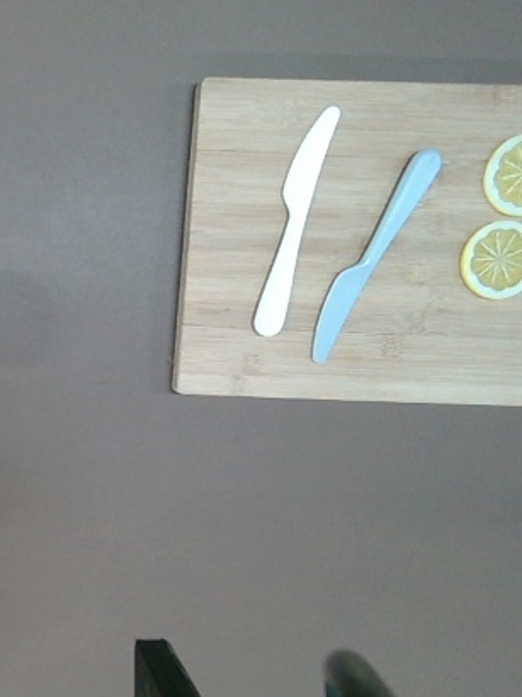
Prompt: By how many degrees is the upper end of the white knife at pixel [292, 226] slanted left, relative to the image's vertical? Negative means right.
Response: -14

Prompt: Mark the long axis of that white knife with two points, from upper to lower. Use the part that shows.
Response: [322, 105] and [266, 336]

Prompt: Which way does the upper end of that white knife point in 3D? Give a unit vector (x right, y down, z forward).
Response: x=0.21, y=-0.98, z=-0.01

